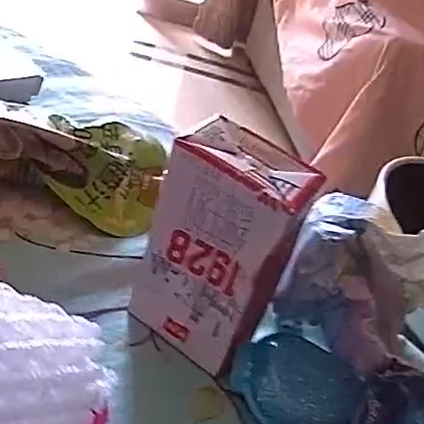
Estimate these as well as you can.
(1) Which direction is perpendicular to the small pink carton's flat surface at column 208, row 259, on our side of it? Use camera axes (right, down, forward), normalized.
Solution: (-0.48, 0.38, -0.79)
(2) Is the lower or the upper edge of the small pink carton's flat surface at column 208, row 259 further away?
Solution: Lower.
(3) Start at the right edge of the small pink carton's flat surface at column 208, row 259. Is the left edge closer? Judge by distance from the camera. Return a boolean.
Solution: False
